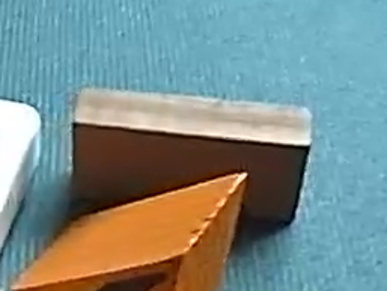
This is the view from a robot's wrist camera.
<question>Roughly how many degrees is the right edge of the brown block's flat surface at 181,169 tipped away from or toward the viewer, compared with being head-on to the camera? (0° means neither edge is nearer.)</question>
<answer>toward by 4°</answer>
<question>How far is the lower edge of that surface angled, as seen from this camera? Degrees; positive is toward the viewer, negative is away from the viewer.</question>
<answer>-40</answer>
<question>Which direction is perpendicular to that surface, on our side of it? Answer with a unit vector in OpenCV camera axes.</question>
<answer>(-0.05, 0.62, -0.78)</answer>
